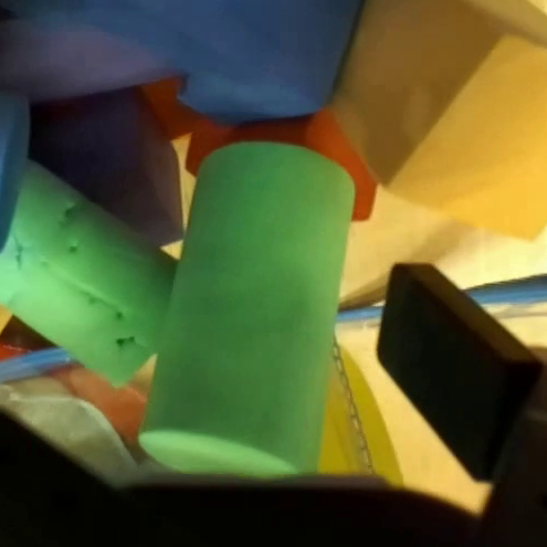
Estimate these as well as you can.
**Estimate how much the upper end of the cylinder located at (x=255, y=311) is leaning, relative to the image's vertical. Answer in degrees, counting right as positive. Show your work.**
Ends: upper (x=285, y=144); lower (x=224, y=484)
Result: 10

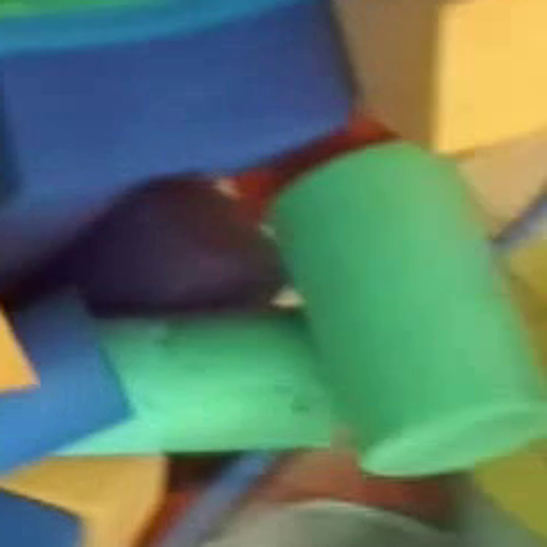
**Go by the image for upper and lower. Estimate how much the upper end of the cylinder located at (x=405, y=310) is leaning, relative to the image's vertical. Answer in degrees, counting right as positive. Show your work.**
Ends: upper (x=358, y=149); lower (x=452, y=472)
Result: -16

